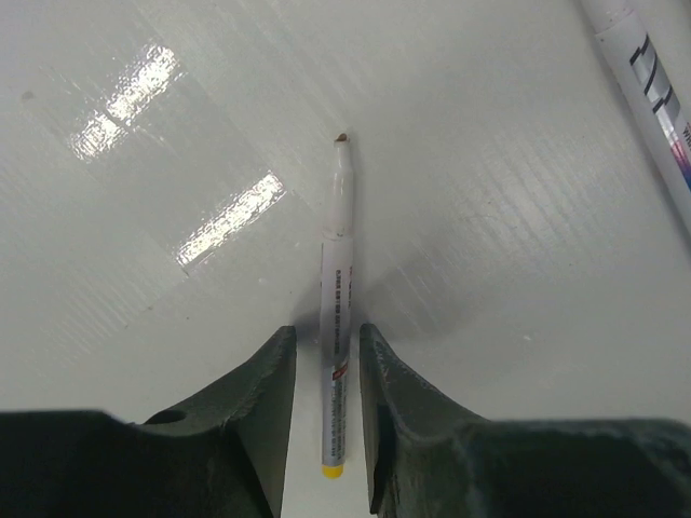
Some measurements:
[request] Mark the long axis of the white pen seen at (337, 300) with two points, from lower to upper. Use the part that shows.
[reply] (330, 477) and (343, 134)
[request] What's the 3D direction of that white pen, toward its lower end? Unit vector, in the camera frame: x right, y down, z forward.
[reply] (-0.04, 0.96, 0.29)
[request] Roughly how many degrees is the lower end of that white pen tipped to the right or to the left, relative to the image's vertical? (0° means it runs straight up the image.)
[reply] to the left by 2 degrees
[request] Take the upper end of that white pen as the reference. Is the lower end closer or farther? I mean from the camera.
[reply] farther
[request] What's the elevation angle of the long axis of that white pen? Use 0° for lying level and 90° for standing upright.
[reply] 5 degrees
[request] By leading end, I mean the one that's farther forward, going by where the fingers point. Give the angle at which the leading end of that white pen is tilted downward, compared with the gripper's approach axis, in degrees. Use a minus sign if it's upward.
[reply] -60
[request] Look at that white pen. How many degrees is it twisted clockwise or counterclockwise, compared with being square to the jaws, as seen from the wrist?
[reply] clockwise by 3 degrees
